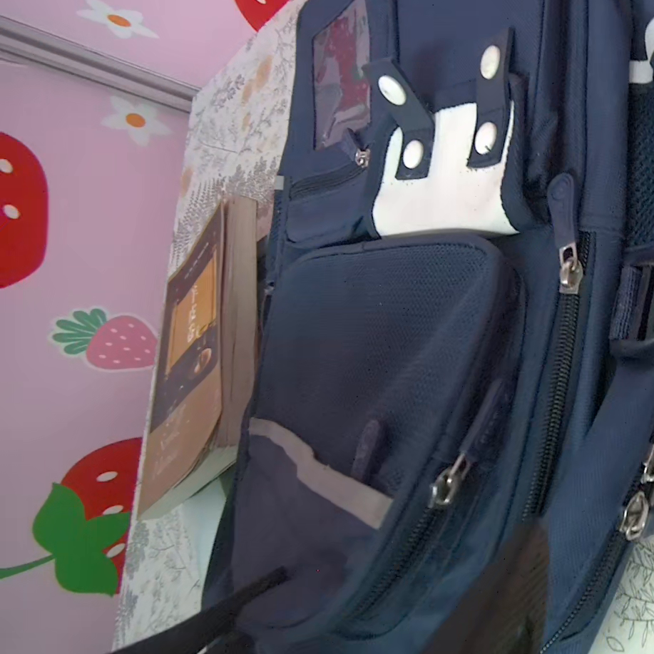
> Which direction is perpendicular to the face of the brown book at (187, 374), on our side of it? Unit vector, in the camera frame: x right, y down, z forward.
x=-0.91, y=-0.15, z=-0.38
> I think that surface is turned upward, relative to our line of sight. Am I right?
yes
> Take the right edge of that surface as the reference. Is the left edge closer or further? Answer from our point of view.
further
